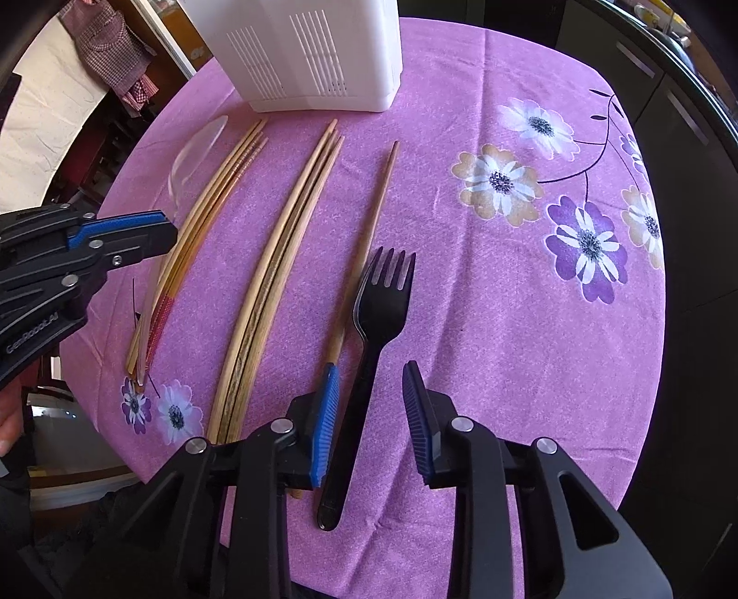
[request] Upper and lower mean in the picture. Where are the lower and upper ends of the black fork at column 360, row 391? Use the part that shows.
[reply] column 325, row 530 and column 394, row 248
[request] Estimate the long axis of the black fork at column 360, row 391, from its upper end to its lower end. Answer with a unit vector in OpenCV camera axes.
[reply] (-0.23, 0.97, -0.12)
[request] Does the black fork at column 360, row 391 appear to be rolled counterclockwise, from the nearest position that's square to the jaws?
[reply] Nope.
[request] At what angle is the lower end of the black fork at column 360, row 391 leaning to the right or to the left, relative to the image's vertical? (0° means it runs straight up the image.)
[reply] 14 degrees left.
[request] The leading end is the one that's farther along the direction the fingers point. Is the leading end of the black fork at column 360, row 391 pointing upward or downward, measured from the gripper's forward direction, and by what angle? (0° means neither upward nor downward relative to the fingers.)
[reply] 69 degrees up.
